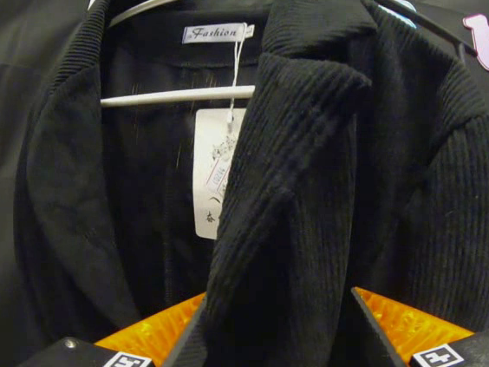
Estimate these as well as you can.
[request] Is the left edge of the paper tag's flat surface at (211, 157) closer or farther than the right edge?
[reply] farther
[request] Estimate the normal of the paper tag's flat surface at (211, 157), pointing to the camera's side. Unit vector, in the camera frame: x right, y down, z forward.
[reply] [-0.42, 0.17, -0.89]
